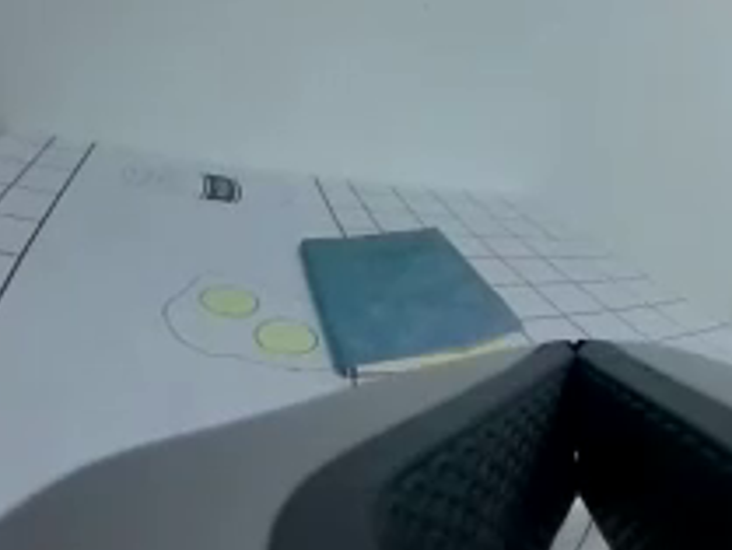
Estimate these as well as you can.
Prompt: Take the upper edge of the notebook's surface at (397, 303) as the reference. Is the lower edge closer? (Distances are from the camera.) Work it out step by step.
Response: Normal (right, down, forward): (0.04, -0.86, -0.51)
Result: yes

